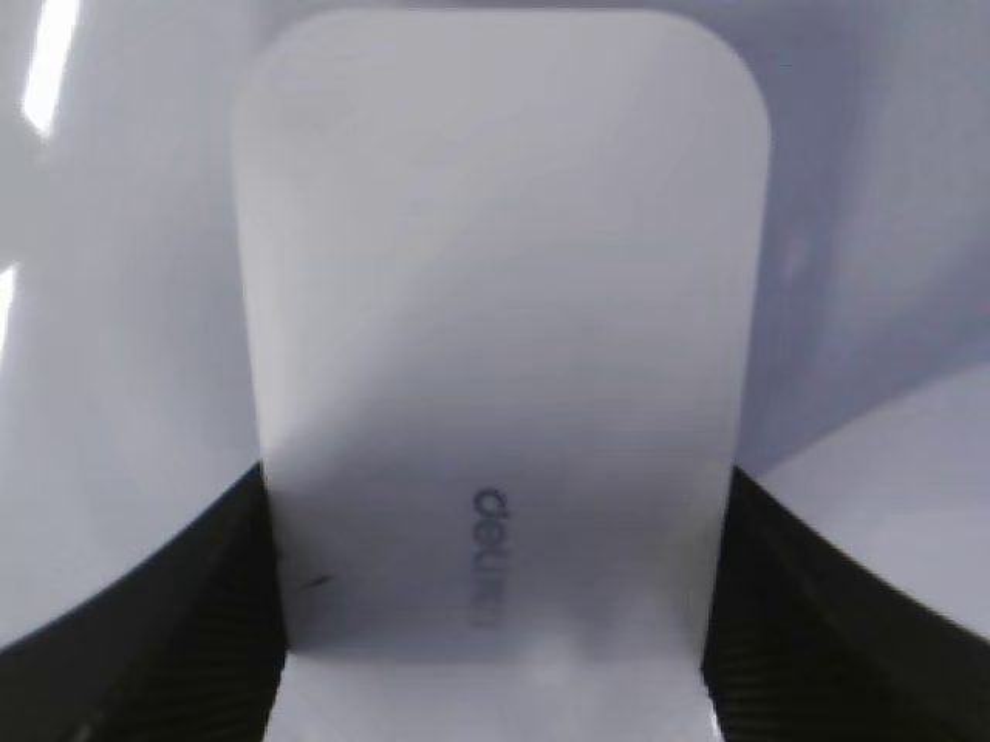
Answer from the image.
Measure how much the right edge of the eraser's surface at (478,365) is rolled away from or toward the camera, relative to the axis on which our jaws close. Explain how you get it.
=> Normal (right, down, forward): [-0.05, 0.34, -0.94]
Line between the fingertips: [1.00, -0.01, 0.02]
Result: 4 degrees toward
